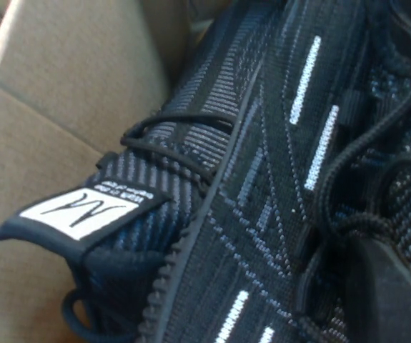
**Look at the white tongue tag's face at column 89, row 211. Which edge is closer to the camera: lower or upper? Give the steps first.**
Normal (right, down, forward): [0.04, -0.82, -0.57]
Result: lower

